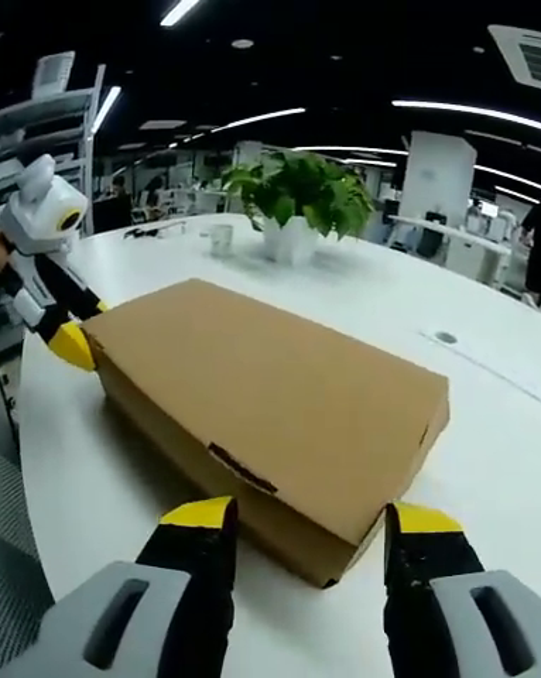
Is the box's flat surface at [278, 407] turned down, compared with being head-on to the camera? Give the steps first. Normal (right, down, forward): x=0.01, y=-0.87, z=-0.49
Result: no
